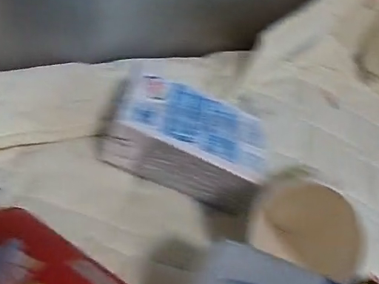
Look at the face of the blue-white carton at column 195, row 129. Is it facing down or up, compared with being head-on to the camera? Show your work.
Normal (right, down, forward): x=0.42, y=-0.60, z=-0.68
Result: up
